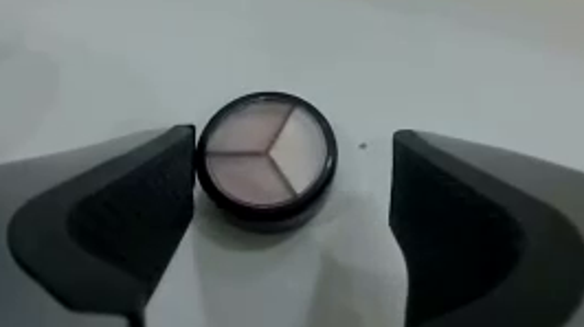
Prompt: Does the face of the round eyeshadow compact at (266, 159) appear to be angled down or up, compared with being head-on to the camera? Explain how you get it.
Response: Normal (right, down, forward): (-0.01, -0.37, -0.93)
Result: up

